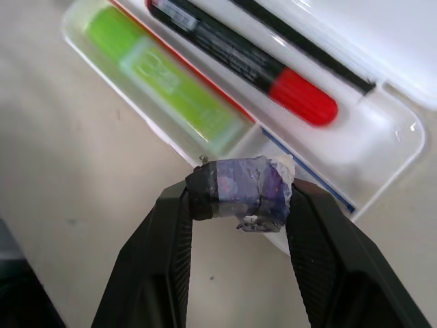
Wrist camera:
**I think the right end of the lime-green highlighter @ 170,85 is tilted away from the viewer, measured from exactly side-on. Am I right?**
Nope.

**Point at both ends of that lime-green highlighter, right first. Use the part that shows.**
233,143 and 95,15

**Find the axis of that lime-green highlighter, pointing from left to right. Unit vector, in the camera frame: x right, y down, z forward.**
(0.70, 0.68, -0.22)

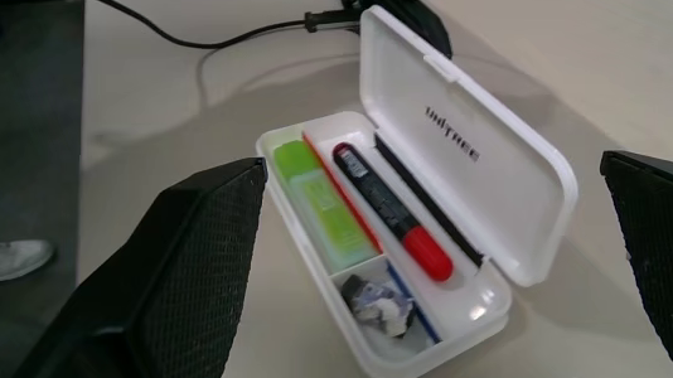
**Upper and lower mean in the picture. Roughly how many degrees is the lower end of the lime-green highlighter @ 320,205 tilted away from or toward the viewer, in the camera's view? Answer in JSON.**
{"direction": "toward", "degrees": 41}

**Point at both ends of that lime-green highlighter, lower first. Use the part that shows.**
355,268 and 285,143

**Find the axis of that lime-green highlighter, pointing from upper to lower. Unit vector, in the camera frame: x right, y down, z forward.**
(0.39, 0.65, -0.65)

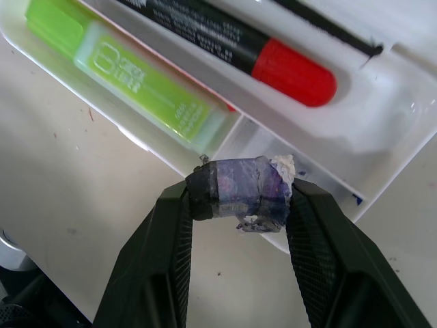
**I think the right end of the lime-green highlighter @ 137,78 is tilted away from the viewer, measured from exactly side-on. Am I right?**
Nope.

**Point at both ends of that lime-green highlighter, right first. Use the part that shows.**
216,137 and 31,0

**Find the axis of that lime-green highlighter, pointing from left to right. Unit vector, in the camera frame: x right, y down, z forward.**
(0.79, 0.60, -0.11)

